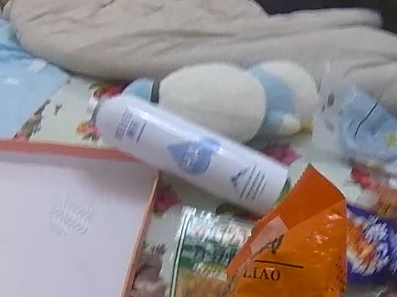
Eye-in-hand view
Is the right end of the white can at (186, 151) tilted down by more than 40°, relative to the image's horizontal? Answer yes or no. no
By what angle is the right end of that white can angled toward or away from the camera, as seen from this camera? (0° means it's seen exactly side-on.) toward by 6°
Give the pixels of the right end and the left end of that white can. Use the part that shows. (280, 195) and (93, 109)
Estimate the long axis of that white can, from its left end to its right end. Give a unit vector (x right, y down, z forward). (0.90, 0.42, -0.08)
